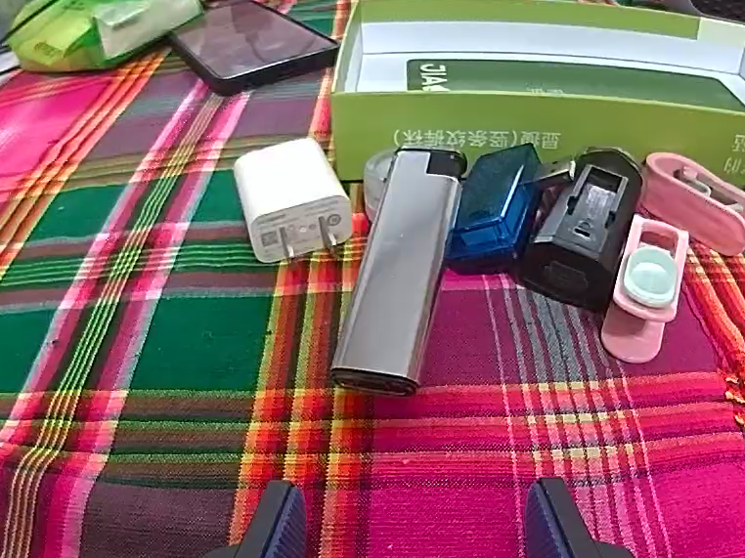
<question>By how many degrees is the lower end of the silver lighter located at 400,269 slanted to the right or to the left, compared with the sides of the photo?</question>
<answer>to the left by 12°</answer>
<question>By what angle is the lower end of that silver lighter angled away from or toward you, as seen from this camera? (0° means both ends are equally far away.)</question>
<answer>toward me by 34°</answer>
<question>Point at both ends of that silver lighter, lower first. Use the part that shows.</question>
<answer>373,394 and 426,144</answer>
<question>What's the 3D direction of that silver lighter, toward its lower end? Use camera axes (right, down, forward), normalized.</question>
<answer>[-0.20, 0.83, -0.52]</answer>
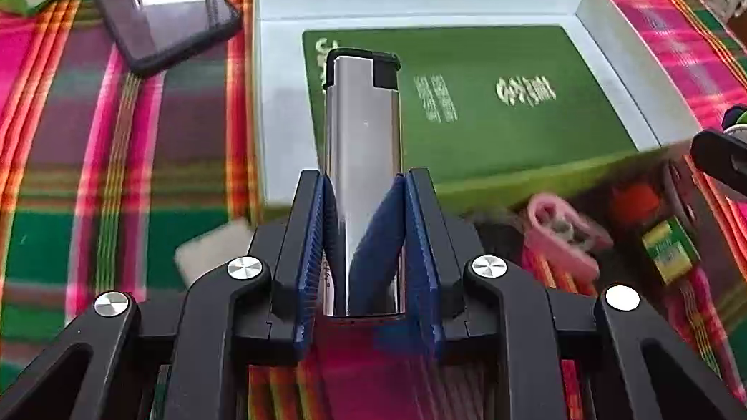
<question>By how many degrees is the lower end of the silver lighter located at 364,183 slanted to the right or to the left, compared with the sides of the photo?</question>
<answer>0°</answer>
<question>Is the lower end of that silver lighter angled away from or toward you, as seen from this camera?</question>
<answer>toward me</answer>
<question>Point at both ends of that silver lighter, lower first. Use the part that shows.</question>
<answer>362,317 and 365,48</answer>
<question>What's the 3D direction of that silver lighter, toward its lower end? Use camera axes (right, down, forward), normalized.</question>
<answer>[0.00, 0.99, -0.13]</answer>
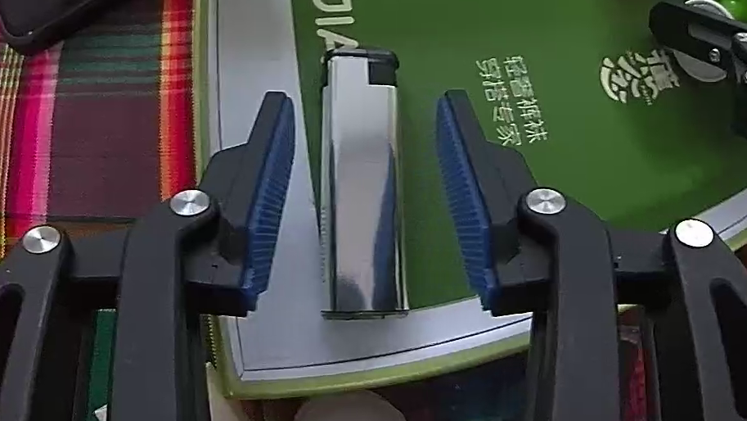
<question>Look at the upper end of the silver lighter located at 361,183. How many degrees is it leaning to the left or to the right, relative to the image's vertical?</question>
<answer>to the left by 3°</answer>
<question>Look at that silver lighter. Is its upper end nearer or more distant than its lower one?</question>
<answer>more distant</answer>
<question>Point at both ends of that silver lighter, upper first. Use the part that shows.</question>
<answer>354,48 and 369,317</answer>
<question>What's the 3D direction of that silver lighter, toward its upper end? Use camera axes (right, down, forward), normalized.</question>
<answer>[-0.06, -0.98, 0.17]</answer>
